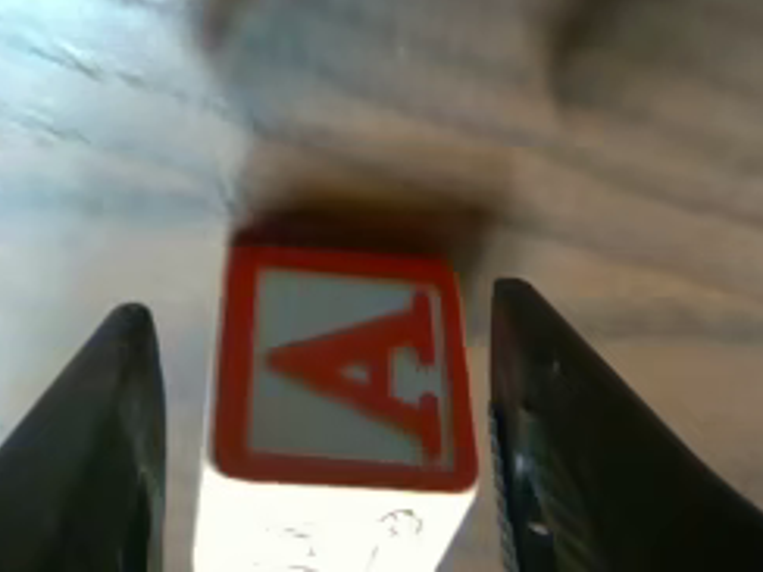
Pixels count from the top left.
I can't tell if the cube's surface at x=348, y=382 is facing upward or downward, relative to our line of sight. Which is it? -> Up
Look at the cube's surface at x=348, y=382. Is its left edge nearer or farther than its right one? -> Nearer
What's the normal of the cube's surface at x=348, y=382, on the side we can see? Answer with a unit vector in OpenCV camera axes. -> x=0.21, y=-0.61, z=-0.76
